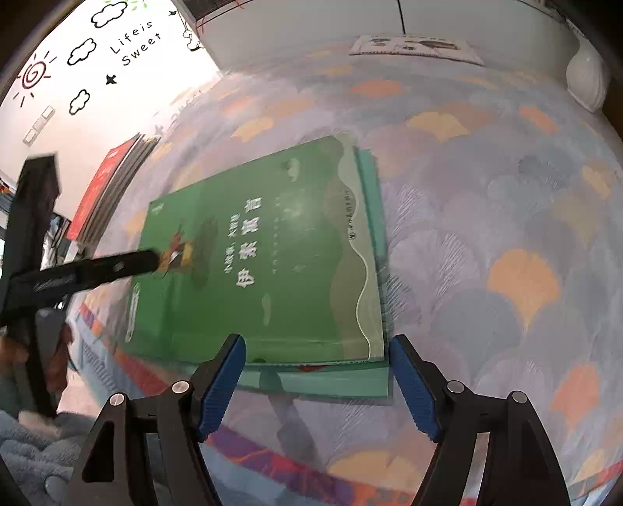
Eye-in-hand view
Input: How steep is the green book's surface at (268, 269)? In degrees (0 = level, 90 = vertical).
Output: 1°
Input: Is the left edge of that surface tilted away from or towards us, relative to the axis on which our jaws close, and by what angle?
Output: away from us by 17°
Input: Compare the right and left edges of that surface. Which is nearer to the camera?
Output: the right edge
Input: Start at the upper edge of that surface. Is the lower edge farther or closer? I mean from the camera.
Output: closer
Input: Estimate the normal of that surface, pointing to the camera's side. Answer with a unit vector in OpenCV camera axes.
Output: (-0.29, -0.40, -0.87)
